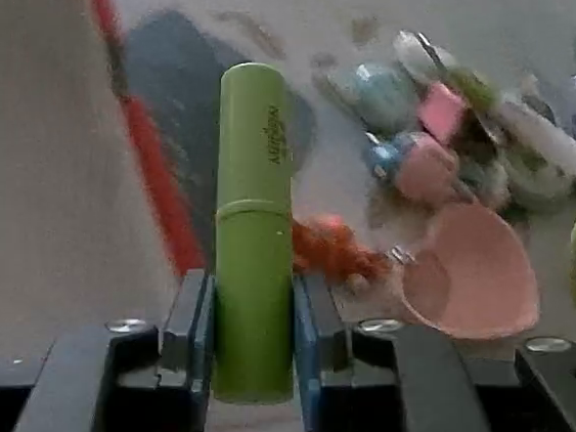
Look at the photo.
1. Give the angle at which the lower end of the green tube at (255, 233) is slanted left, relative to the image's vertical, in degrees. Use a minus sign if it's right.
0
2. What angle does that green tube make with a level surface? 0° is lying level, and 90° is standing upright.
6°
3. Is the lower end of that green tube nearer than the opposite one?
yes
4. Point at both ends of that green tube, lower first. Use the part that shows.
(254, 403) and (256, 62)
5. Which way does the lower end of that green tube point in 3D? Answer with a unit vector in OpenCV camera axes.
(0.02, 0.87, -0.48)
